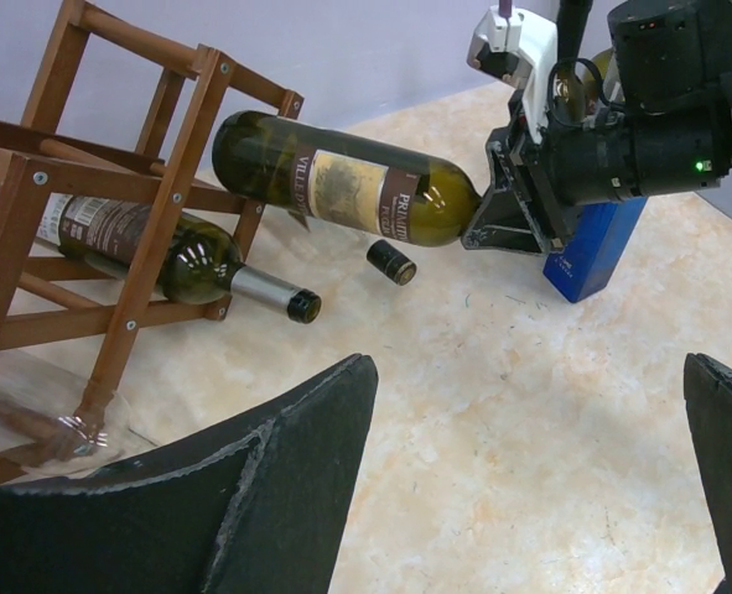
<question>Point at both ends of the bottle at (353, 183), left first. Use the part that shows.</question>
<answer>(213, 141) and (473, 220)</answer>
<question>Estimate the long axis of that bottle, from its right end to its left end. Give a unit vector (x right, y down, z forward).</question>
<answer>[-0.88, -0.30, 0.37]</answer>
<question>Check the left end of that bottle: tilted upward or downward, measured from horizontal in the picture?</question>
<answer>up</answer>
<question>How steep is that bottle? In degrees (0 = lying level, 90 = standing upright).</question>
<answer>4°</answer>
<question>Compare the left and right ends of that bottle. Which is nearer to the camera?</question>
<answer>right</answer>
